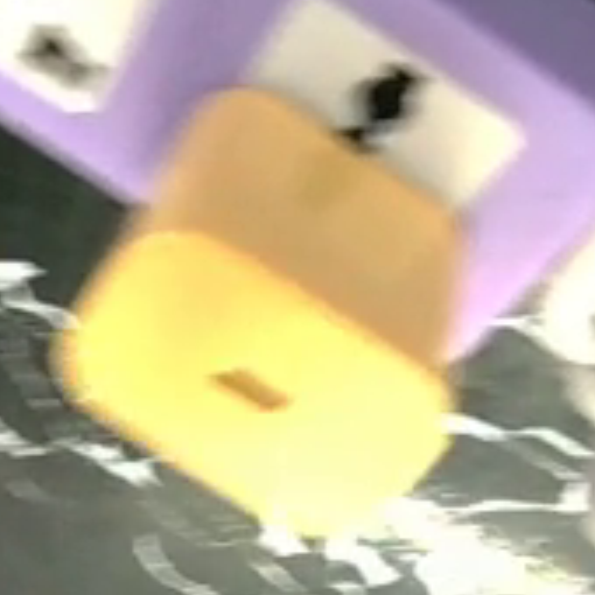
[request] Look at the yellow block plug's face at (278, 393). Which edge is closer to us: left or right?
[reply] right
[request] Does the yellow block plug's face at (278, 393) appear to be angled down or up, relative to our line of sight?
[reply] down
